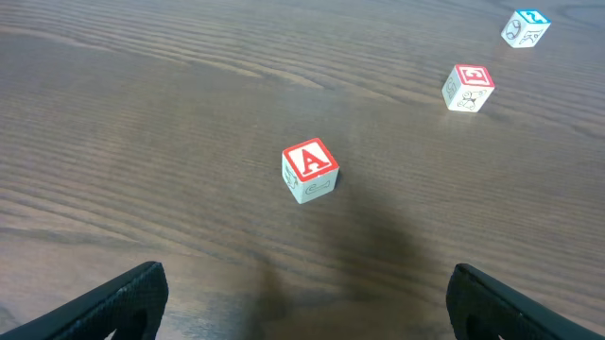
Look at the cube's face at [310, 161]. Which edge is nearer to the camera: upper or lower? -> The lower edge
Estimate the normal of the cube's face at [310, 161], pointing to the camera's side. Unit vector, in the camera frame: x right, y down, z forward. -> [0.06, -0.54, -0.84]
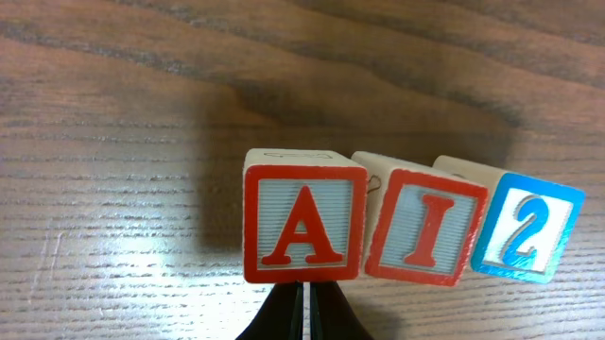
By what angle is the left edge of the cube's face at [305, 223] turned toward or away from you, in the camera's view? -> 8° toward me
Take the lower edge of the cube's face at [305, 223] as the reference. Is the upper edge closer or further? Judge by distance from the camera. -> Closer
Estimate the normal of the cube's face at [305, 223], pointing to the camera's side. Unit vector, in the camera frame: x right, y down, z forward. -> [0.12, 0.16, -0.98]
